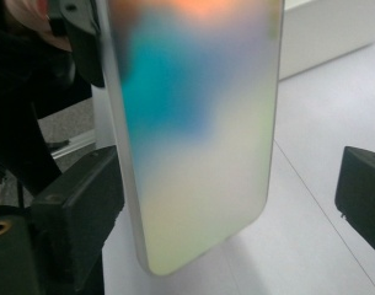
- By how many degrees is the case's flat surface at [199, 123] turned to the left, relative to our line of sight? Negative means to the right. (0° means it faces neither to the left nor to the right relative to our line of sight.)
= -34
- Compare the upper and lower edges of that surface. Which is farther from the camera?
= Lower
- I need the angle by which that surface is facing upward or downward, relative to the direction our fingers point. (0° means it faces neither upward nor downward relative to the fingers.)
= 3 degrees down
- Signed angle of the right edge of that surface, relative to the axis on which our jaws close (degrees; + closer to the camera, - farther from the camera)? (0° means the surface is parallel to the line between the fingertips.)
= -34
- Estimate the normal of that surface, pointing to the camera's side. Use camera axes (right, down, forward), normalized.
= [0.51, 0.30, -0.80]
